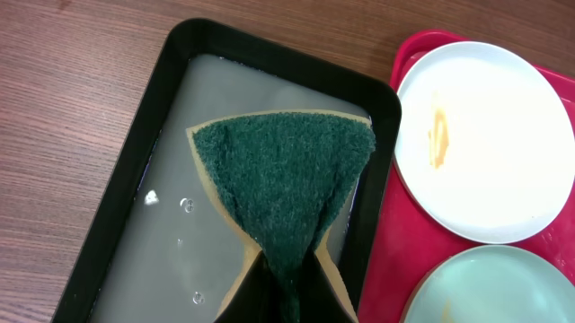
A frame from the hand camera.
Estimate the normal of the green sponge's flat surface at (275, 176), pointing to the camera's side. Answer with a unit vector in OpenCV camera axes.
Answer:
x=0.00, y=-0.09, z=-1.00
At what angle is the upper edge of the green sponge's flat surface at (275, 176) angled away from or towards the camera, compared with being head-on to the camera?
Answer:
2 deg away
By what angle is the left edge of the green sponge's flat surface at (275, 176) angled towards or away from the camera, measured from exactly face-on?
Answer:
2 deg away
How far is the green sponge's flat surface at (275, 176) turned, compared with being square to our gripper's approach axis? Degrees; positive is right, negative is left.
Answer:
0
